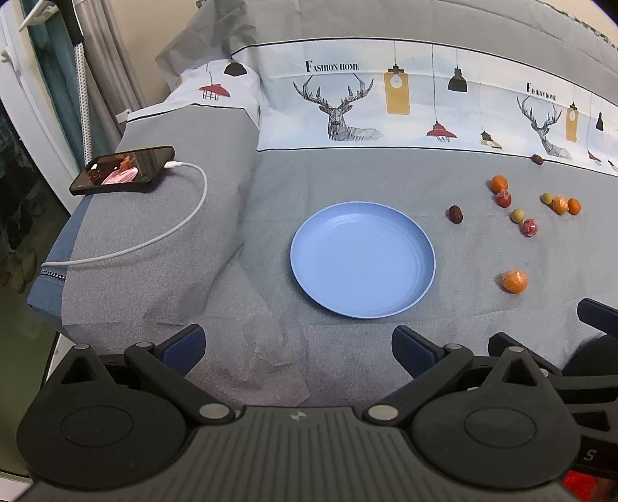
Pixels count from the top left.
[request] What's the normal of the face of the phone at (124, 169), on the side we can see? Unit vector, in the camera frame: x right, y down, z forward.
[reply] (0.00, -0.59, -0.81)
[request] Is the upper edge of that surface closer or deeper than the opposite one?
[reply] deeper
